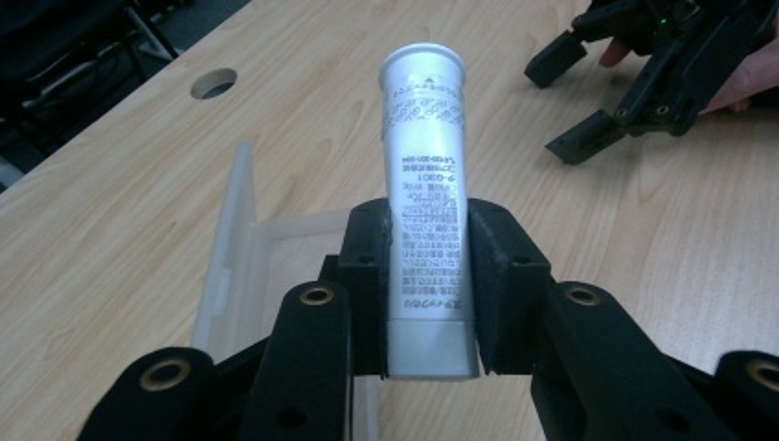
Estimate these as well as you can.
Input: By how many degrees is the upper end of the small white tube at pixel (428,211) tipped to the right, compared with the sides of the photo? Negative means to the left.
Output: -3
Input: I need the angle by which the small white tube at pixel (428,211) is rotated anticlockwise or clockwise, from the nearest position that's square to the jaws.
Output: anticlockwise by 1 deg
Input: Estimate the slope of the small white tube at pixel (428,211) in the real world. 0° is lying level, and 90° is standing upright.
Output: 13 deg
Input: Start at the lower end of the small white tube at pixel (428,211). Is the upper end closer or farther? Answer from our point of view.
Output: farther
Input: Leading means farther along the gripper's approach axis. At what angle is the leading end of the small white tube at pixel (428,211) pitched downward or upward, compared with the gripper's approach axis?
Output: up by 49 deg
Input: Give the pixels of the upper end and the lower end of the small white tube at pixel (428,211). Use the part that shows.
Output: (420,43) and (436,377)
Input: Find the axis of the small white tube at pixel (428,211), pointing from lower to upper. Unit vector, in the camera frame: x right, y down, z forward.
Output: (-0.01, -0.93, 0.37)
